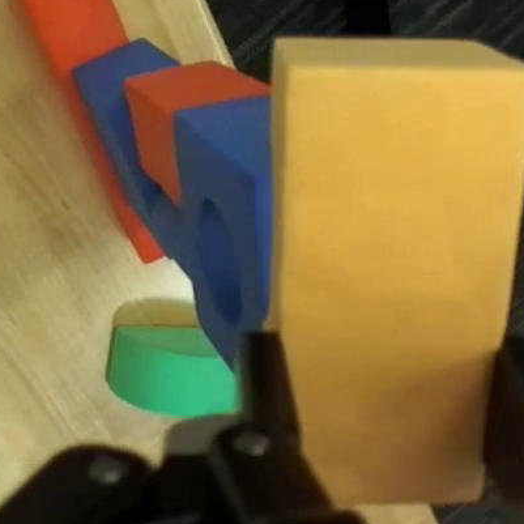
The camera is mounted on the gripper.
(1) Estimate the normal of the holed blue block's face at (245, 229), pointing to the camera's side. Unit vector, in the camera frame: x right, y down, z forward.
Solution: (-0.93, 0.21, -0.29)
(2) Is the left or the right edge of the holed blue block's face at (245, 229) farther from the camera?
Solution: the left edge
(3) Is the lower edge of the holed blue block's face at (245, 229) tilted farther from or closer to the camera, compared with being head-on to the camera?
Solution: farther
